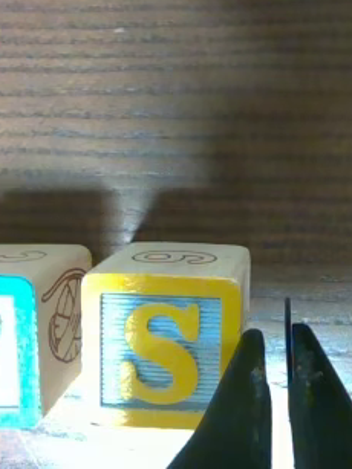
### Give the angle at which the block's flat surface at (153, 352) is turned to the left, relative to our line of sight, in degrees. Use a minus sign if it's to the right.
15

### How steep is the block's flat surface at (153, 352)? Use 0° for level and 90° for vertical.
0°

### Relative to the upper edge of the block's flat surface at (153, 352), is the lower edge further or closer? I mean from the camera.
further

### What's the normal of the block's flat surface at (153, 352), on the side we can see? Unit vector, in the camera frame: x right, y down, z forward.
x=-0.20, y=0.17, z=-0.96

